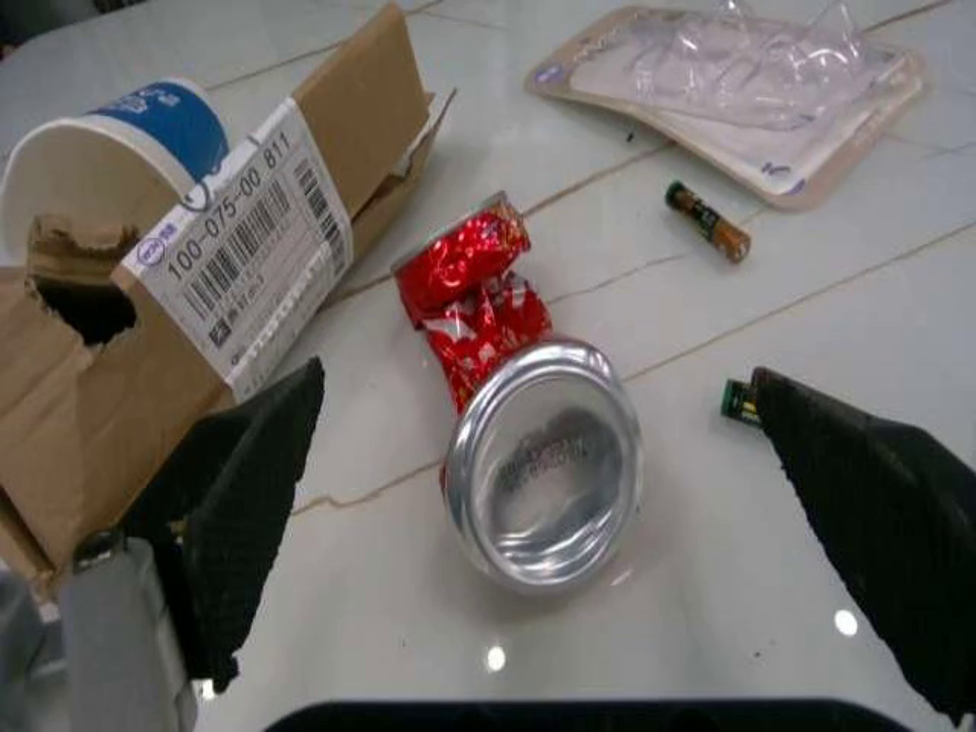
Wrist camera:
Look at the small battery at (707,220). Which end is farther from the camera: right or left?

Left

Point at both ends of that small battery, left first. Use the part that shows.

(668,186) and (746,255)

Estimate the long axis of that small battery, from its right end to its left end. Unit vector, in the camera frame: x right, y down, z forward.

[-0.43, -0.62, 0.65]

